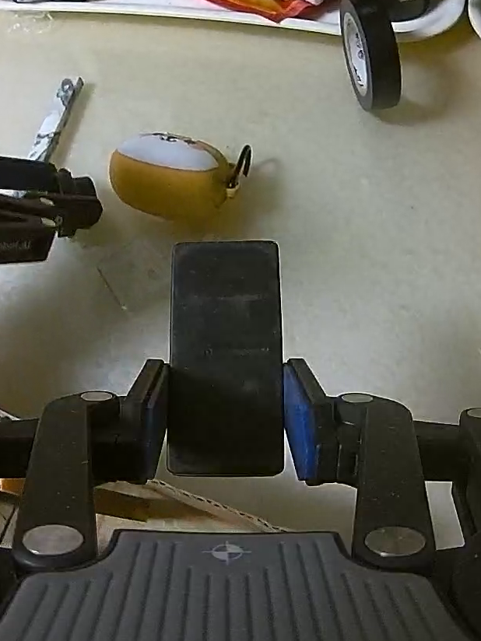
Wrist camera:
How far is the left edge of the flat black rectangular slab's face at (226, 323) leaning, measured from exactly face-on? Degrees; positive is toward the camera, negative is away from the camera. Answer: -3
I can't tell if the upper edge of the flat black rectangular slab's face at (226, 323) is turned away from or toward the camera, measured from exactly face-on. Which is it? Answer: away
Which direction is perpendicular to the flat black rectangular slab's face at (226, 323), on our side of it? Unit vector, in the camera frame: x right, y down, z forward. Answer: x=-0.02, y=-0.36, z=-0.93
